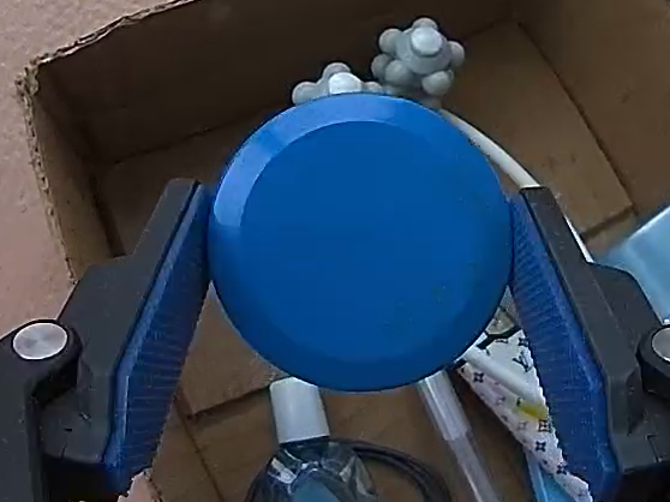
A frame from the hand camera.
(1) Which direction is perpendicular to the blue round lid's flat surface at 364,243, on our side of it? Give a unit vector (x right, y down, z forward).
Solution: x=0.04, y=0.04, z=-1.00
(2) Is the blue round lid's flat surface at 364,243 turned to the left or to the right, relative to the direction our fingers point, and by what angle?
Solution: 4 degrees to the right.
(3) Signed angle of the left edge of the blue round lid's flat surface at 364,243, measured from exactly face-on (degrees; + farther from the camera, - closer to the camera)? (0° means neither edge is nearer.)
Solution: -4
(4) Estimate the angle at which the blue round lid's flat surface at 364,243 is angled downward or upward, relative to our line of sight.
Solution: 1 degree downward.
